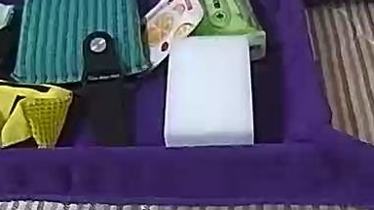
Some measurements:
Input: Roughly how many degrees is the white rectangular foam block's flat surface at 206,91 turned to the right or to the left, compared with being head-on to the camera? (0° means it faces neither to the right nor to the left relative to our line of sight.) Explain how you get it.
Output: Normal (right, down, forward): x=-0.08, y=-0.65, z=-0.75
Result: Left by 4°
